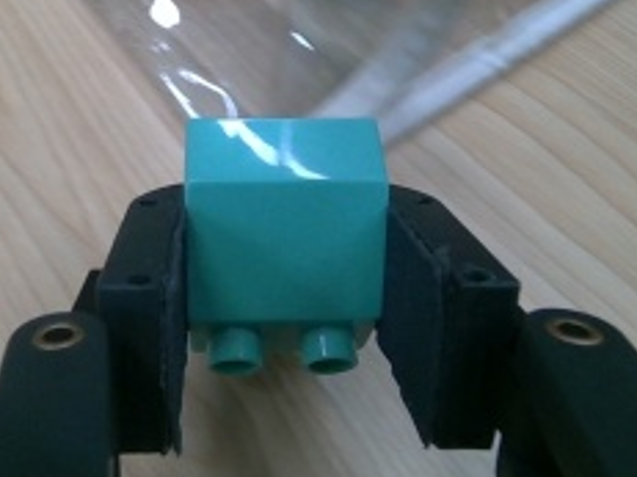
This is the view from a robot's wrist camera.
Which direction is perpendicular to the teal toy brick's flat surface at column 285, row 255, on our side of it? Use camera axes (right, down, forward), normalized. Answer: [0.15, 0.12, -0.98]
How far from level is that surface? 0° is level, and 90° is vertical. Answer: 35 deg.
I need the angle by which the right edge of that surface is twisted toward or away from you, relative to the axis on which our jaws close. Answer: 0 deg.
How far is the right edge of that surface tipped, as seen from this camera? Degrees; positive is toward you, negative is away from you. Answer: -6
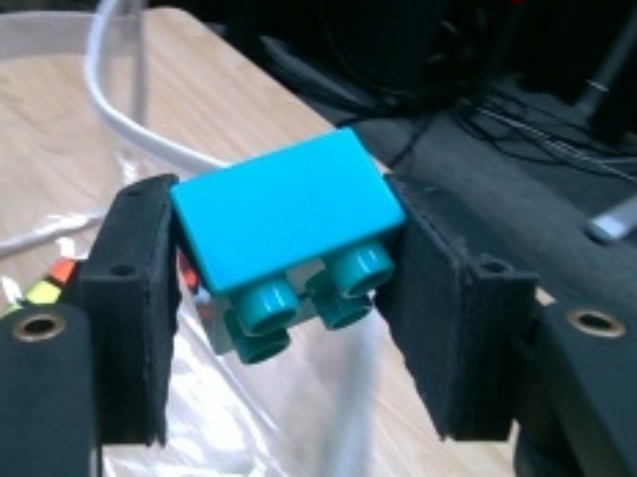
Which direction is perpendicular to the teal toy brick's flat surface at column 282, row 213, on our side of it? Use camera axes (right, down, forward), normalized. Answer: [0.07, -0.35, -0.94]
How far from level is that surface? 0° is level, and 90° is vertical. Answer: 27 deg.
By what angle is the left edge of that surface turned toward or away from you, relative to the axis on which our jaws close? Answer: 4 deg away.
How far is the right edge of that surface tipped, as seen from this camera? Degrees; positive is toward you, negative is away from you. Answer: -1
